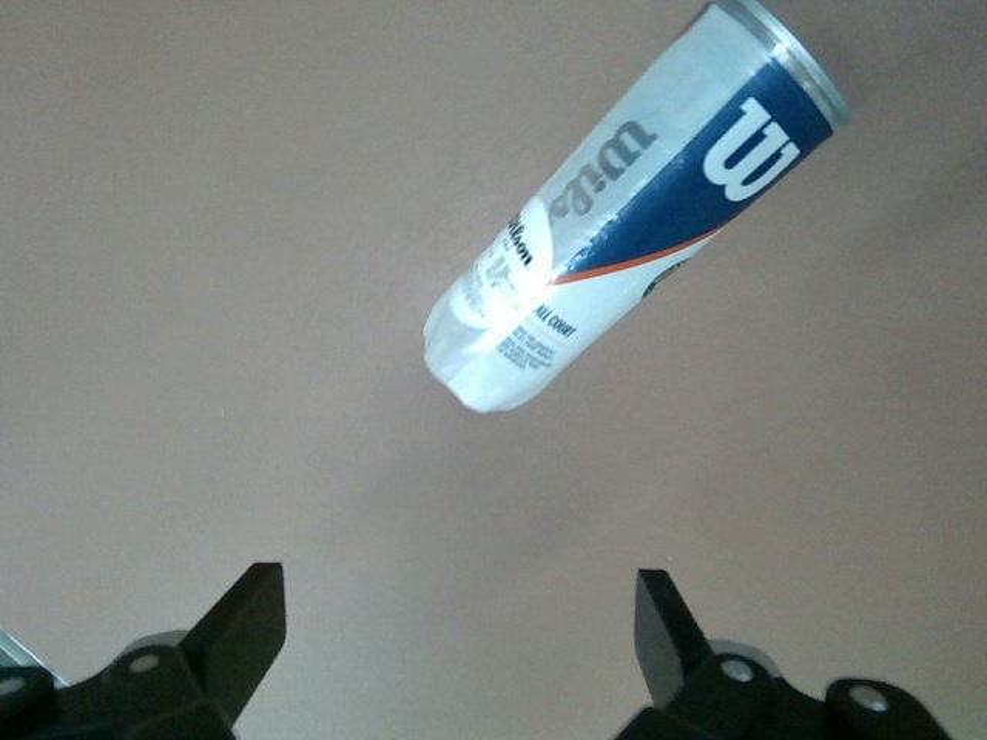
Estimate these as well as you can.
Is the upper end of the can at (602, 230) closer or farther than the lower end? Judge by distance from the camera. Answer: Closer
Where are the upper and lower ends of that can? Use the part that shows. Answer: (795, 36) and (445, 387)
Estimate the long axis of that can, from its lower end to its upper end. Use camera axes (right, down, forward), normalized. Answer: [0.63, -0.61, -0.47]
